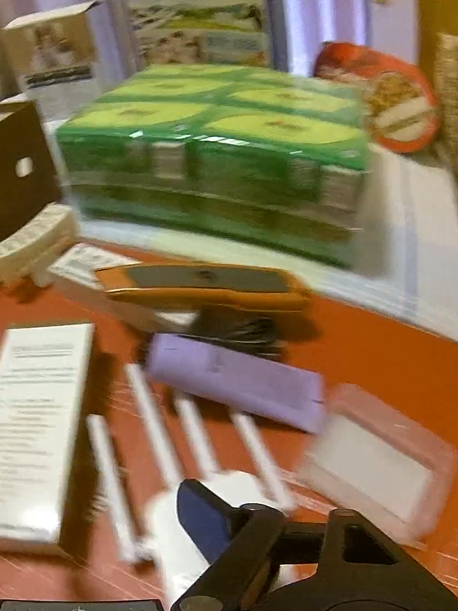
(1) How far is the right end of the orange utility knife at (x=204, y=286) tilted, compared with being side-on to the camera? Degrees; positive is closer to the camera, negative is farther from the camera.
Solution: -1
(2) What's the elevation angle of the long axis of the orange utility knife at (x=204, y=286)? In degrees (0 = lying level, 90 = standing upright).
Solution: 3 degrees
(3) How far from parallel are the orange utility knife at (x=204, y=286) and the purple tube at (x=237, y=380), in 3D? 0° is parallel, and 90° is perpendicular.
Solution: 20 degrees
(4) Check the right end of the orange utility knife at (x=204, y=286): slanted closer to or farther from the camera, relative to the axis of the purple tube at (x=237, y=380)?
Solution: closer to the camera
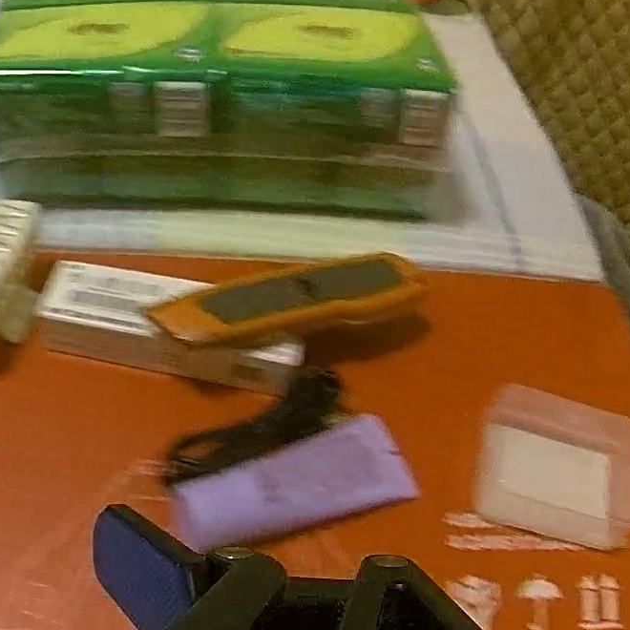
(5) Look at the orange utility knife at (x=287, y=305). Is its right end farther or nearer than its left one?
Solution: farther
